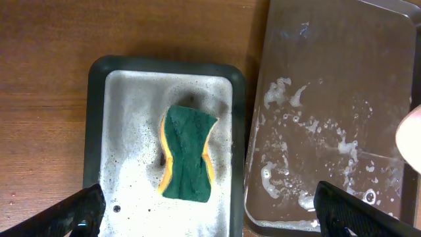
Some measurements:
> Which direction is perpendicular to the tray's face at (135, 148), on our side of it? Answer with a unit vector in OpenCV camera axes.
(0.17, -0.06, -0.98)
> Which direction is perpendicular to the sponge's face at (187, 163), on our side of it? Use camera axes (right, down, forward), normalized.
(0.17, -0.07, -0.98)
